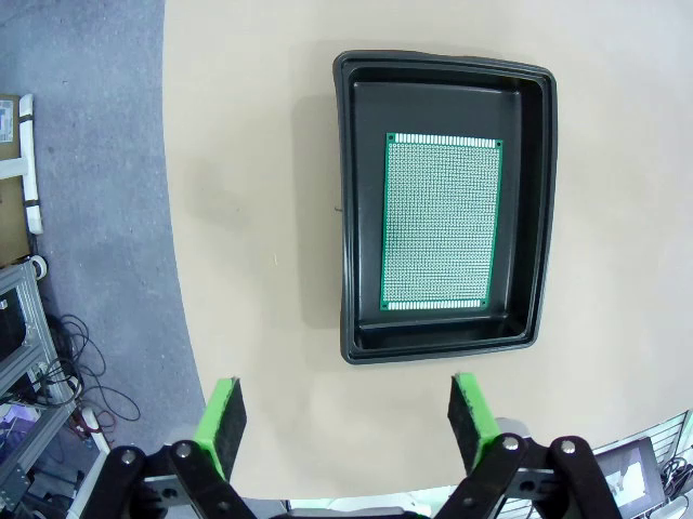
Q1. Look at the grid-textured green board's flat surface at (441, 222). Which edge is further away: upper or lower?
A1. the lower edge

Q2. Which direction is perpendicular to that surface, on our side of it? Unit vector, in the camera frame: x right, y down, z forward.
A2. (0.06, 0.30, -0.95)

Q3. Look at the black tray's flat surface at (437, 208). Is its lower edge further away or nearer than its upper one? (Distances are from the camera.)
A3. further away

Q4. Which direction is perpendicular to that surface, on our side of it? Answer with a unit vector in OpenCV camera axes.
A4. (0.06, 0.30, -0.95)

